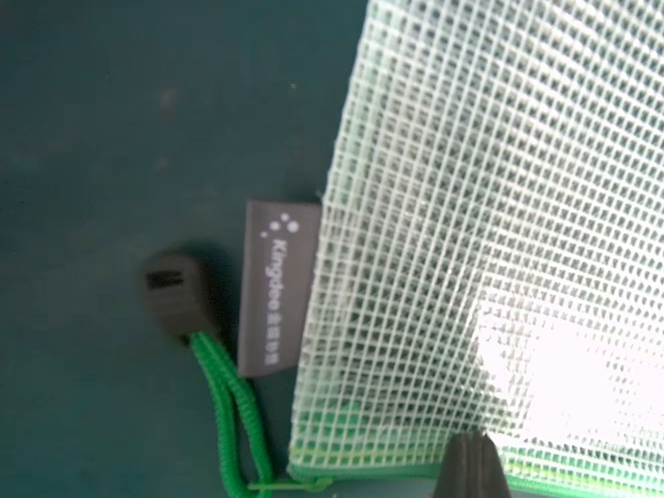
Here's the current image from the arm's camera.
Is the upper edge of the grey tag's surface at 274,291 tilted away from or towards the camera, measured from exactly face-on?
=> Towards.
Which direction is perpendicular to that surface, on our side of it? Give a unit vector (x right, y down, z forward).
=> (-0.04, 0.21, -0.98)
